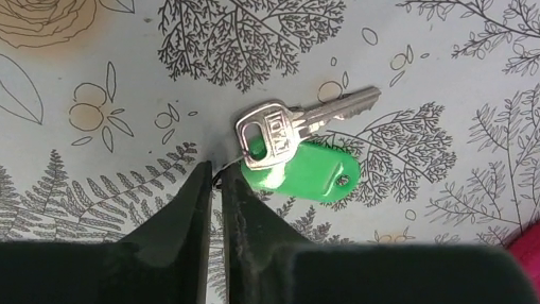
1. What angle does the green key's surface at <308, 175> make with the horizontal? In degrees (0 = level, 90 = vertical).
6°
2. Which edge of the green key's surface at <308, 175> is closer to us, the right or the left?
the left edge
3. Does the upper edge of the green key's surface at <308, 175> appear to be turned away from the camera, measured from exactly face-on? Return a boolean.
false
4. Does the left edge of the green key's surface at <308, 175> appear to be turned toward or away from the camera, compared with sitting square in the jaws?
toward the camera
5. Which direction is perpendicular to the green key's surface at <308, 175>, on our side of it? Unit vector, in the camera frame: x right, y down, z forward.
[0.29, 0.53, -0.80]
